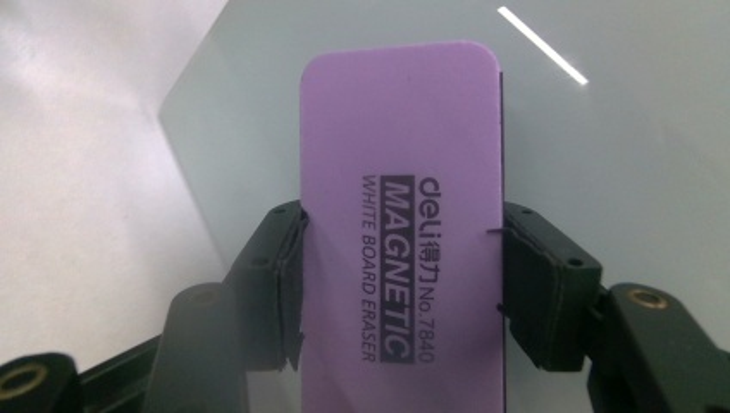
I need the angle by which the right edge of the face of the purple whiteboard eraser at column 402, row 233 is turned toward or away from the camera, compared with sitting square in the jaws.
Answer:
toward the camera by 9 deg
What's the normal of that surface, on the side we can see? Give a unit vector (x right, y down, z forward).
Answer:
(-0.15, -0.08, -0.99)
